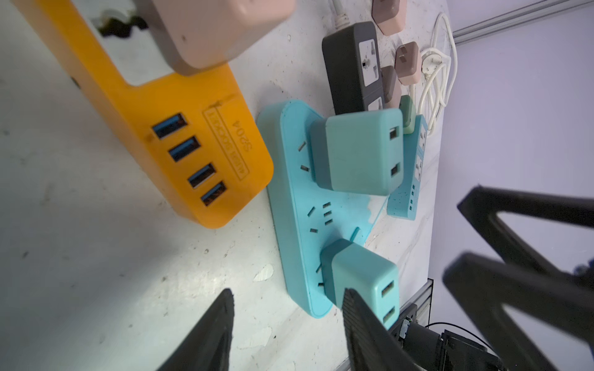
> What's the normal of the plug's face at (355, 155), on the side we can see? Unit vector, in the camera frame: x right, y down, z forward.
x=-0.65, y=0.32, z=-0.69
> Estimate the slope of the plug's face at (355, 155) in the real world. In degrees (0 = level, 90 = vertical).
89 deg
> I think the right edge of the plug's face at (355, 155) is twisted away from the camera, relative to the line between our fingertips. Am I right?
no
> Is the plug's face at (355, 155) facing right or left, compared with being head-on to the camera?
left
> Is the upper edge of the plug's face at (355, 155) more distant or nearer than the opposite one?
nearer
